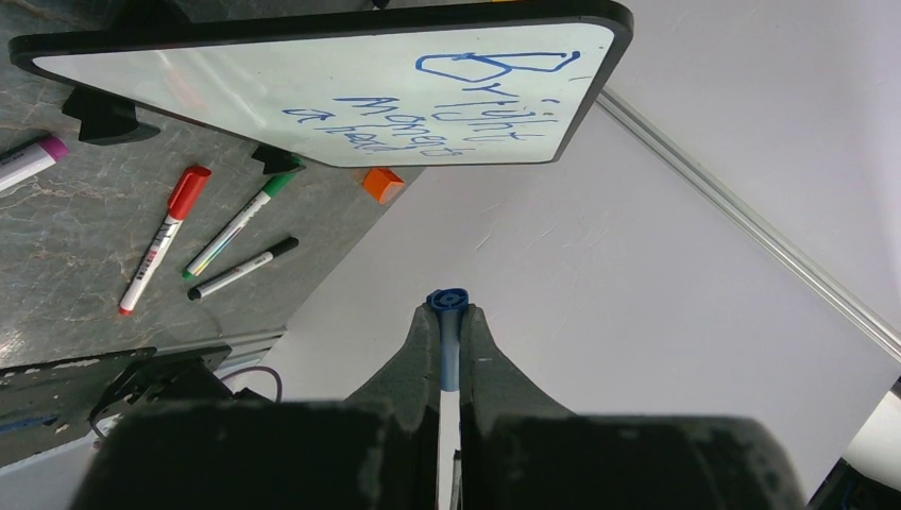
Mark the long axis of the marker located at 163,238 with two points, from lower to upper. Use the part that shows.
123,314 and 201,166
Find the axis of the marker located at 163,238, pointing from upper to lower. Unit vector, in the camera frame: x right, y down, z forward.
[-0.61, 0.71, 0.35]
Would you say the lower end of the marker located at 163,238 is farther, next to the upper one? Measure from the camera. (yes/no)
Yes.
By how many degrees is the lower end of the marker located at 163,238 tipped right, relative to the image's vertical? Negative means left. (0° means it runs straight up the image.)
-28
